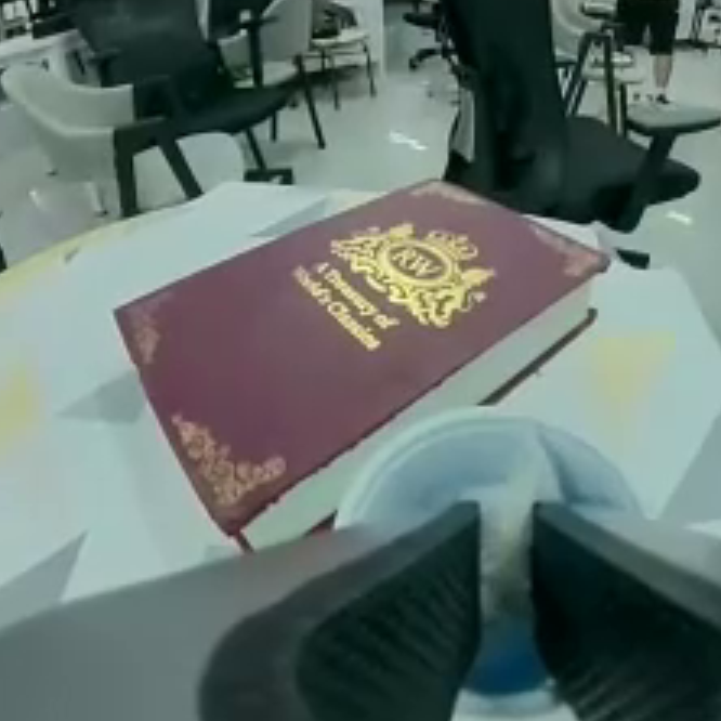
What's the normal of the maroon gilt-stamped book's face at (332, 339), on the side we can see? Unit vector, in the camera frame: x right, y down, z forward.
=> (-0.13, -0.68, -0.72)
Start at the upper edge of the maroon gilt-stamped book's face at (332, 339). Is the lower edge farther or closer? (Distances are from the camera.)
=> Closer
